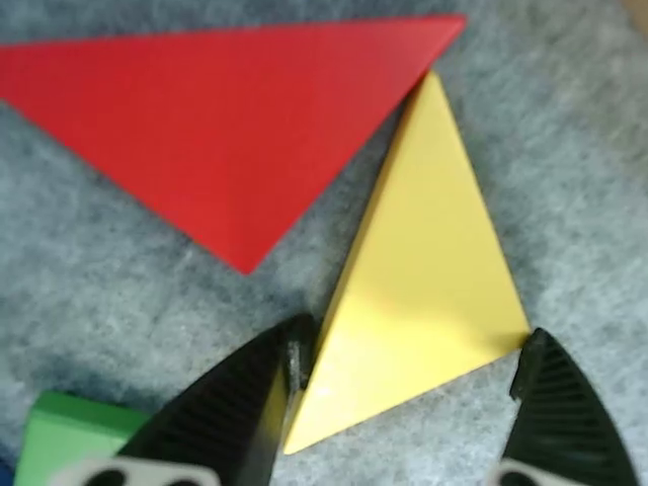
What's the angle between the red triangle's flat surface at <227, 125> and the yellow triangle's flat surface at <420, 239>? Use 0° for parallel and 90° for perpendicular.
7°
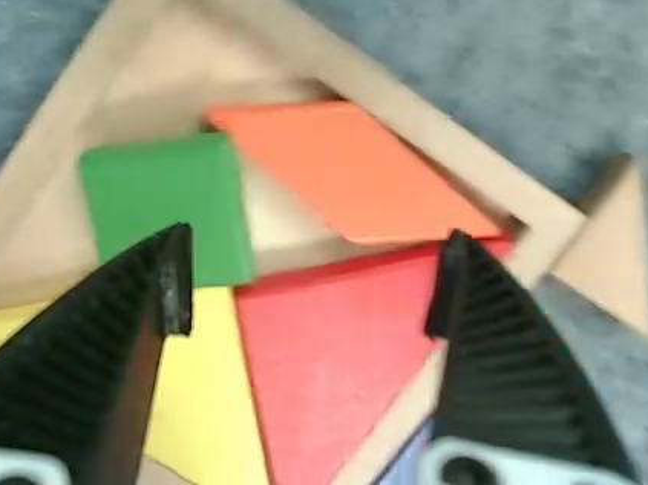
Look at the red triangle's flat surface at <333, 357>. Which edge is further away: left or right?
Right
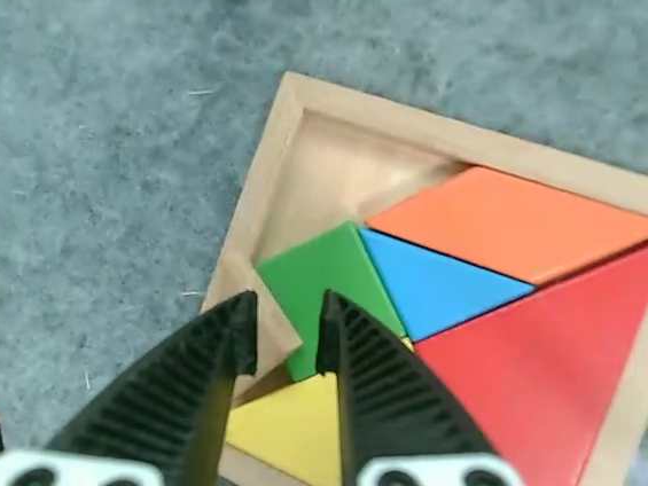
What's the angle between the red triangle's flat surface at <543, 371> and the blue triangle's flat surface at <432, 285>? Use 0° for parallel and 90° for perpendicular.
1°
